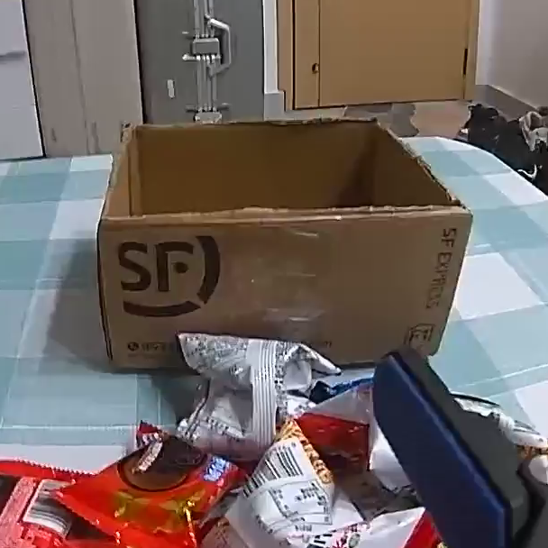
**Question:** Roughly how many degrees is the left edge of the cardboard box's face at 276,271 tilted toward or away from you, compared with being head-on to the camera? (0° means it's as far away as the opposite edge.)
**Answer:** toward by 8 deg

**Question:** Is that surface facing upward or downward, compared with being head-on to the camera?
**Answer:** down

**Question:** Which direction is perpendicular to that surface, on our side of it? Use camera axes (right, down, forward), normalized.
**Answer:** (0.11, 0.53, -0.84)

